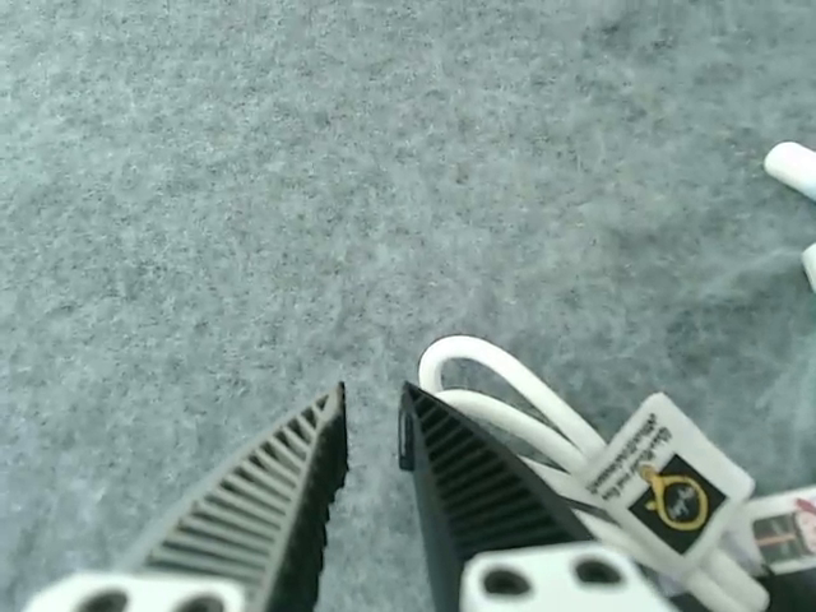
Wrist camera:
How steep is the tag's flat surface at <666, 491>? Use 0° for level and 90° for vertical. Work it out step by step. Normal (right, down, forward): (-0.23, -0.16, -0.96)
Up: (-0.13, -0.42, -0.90)
Result: 16°
